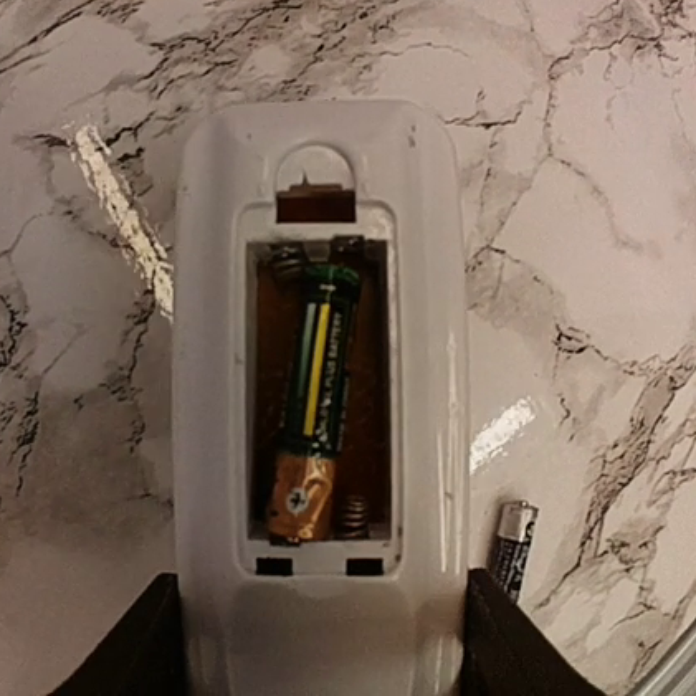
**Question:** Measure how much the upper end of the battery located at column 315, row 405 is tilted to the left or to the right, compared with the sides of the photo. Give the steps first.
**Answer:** Ends: upper column 334, row 265; lower column 296, row 544
Result: 8 deg to the right.

